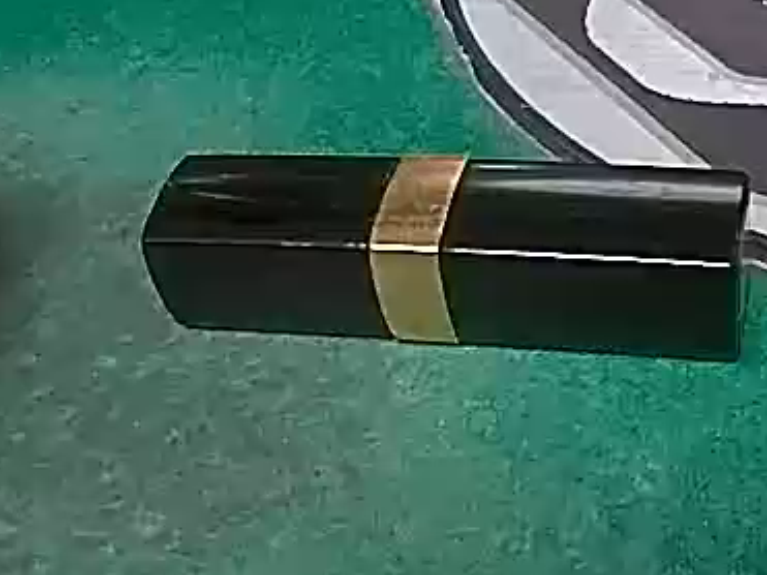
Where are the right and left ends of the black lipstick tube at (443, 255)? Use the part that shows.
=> (747, 267) and (140, 251)
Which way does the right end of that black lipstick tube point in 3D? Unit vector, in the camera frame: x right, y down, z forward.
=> (0.95, 0.03, -0.31)
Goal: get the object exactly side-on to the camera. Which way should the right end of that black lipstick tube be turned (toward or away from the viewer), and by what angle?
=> turn it away from the viewer by 17 deg
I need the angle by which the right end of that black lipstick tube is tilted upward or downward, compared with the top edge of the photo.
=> down by 1 deg
